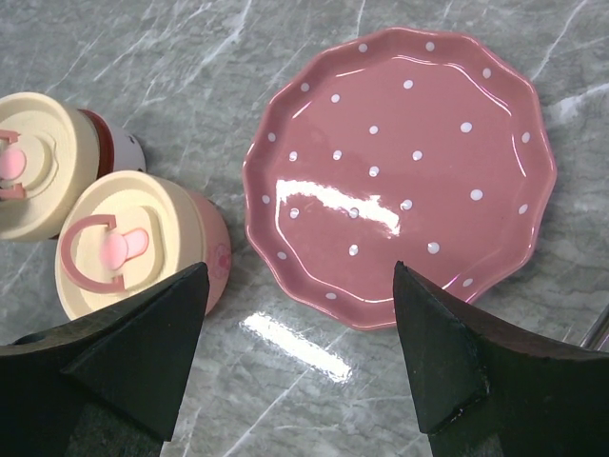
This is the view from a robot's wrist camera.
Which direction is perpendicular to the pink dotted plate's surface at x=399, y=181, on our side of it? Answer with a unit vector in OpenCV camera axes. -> [-0.39, -0.15, -0.91]
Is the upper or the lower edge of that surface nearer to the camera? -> The lower edge.
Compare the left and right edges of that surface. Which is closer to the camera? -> The right edge.
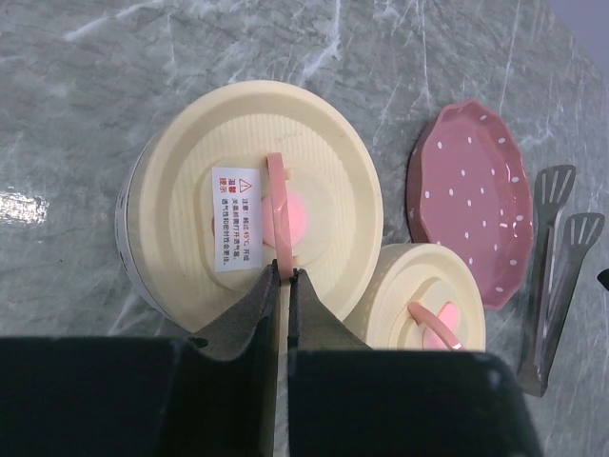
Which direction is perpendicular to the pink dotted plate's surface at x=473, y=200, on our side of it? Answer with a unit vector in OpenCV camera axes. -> [0.58, -0.07, -0.81]
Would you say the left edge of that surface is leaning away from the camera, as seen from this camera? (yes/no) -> No.
